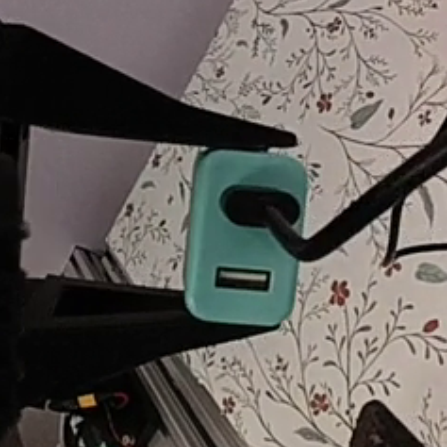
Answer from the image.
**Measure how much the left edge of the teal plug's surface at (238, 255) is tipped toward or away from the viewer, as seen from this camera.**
toward the viewer by 6°

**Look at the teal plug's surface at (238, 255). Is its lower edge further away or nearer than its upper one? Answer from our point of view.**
further away

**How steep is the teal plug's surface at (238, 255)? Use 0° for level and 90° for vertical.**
62°

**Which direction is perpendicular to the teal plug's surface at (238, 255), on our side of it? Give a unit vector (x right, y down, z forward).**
[0.09, 0.12, -0.99]

